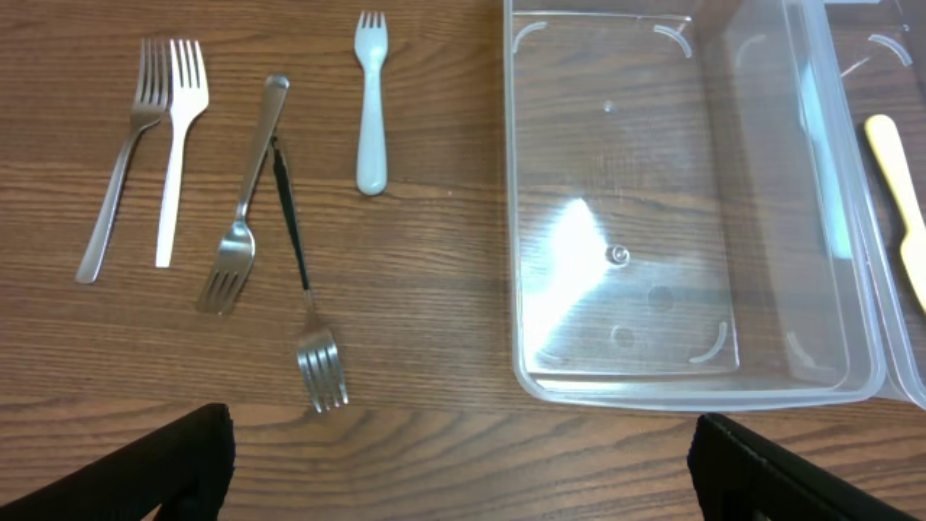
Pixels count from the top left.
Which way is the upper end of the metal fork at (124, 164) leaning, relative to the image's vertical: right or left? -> Right
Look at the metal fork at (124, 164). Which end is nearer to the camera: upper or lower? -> Lower
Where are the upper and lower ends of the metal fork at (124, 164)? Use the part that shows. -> (167, 47) and (81, 283)
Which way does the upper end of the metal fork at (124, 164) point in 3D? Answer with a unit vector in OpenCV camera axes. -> [0.16, -0.96, 0.24]
